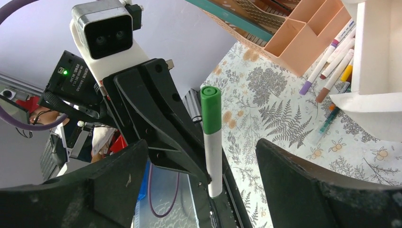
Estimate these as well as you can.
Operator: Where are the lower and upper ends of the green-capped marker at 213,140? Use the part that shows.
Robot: 216,197 and 210,86
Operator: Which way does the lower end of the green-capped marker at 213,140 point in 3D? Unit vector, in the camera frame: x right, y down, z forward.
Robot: x=0.07, y=0.75, z=0.65
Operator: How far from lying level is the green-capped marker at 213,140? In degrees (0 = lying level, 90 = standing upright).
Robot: 43°
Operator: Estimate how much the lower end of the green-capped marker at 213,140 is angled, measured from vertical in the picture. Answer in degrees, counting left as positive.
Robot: -3
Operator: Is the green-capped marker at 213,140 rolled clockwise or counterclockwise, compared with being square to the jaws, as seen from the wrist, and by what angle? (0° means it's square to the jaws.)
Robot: counterclockwise by 3°
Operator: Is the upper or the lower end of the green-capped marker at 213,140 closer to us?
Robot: upper
